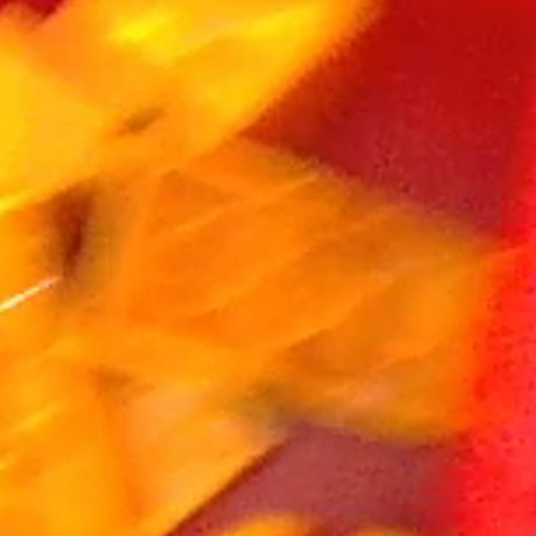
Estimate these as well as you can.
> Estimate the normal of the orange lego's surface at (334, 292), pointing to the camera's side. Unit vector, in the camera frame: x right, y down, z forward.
x=0.44, y=-0.06, z=-0.89
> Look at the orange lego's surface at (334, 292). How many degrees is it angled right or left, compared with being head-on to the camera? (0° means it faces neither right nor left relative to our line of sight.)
29° right
